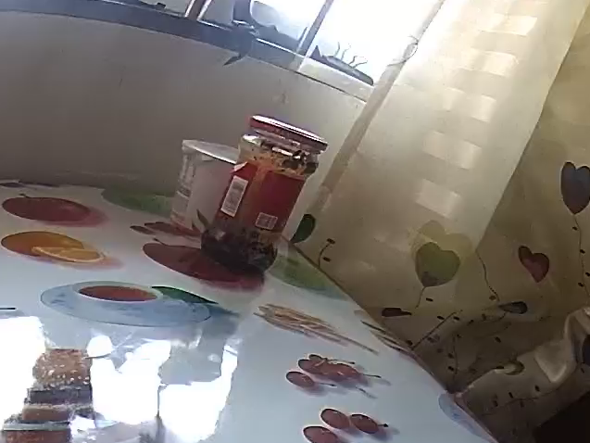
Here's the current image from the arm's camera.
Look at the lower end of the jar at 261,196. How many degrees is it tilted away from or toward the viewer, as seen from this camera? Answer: Away by 9°
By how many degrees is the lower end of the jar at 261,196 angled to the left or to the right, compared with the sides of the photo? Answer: Left by 22°
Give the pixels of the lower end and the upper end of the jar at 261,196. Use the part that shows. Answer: 233,268 and 291,124
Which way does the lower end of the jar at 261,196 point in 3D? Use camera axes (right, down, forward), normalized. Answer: x=-0.36, y=0.91, z=0.18
